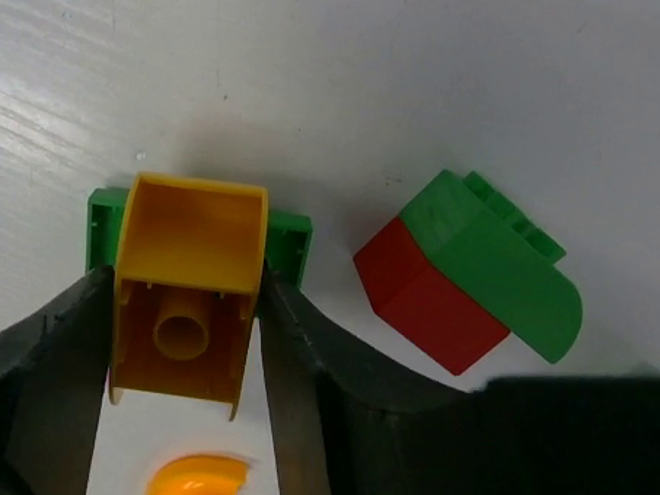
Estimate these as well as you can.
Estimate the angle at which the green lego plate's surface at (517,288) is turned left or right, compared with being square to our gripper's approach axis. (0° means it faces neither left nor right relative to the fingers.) Left by 3°.
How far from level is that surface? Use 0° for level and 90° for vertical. 4°.
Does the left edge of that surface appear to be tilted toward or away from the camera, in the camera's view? Toward.
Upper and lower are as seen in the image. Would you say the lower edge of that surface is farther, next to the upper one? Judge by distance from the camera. Yes.
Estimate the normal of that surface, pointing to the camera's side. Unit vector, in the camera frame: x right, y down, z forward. x=0.15, y=0.37, z=-0.92
